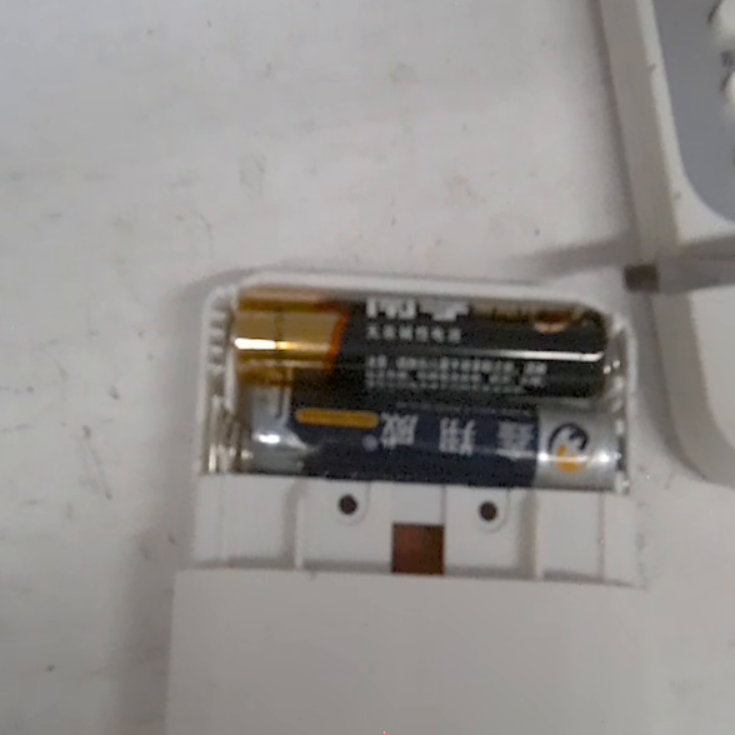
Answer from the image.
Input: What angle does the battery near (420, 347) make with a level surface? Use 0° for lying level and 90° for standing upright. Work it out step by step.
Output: Ends: right (610, 359); left (232, 335)
Axis, left to right (right, down, forward): (1.00, 0.05, 0.01)
Up: (0.03, -0.32, -0.95)
Result: 0°
